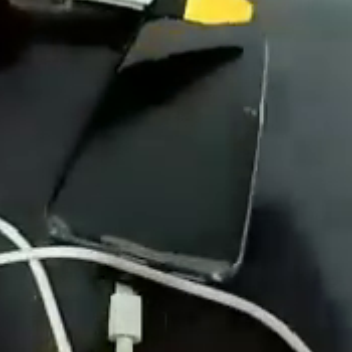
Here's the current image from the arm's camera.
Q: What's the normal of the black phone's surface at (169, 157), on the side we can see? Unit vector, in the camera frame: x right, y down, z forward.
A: [0.16, -0.62, -0.77]
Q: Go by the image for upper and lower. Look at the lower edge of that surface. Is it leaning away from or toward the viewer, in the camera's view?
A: Toward.
